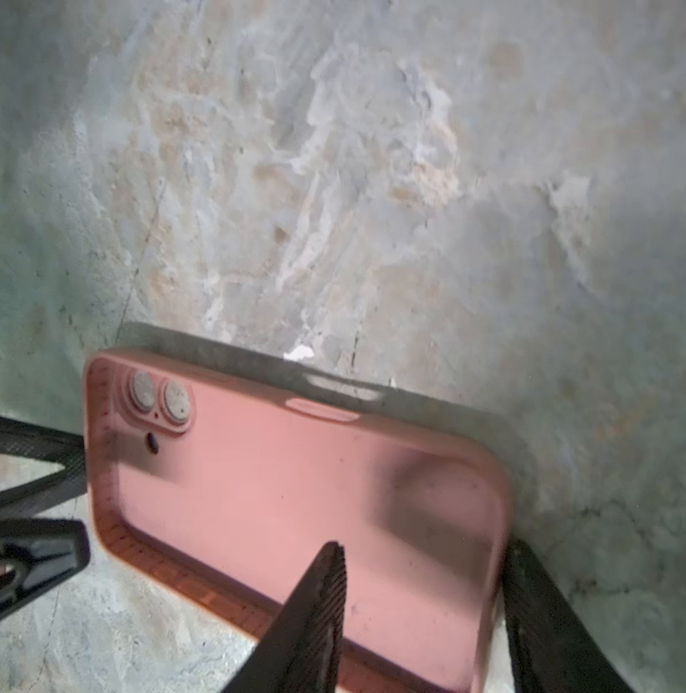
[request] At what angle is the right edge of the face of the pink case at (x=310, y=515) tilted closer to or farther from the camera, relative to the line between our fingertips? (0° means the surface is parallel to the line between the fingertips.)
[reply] closer by 23 deg
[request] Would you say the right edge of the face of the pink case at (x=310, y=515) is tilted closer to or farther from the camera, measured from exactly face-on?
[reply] closer
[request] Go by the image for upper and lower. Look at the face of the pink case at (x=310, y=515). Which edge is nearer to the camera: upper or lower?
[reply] upper
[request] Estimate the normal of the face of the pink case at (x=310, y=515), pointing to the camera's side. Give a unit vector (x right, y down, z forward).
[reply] (-0.55, 0.16, -0.82)
